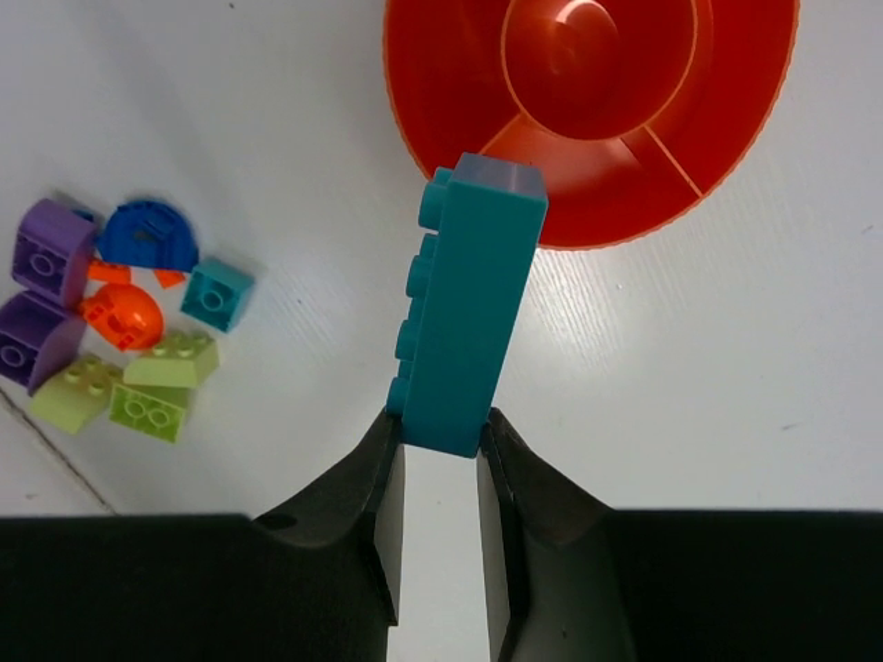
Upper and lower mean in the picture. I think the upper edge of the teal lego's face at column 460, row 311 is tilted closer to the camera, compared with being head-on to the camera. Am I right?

yes

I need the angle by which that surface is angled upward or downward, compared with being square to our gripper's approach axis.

upward by 23 deg

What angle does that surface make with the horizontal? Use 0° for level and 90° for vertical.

5 deg

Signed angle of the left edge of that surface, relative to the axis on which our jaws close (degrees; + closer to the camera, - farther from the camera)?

-7

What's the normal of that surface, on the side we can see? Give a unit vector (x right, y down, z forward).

(-0.13, 0.43, -0.89)

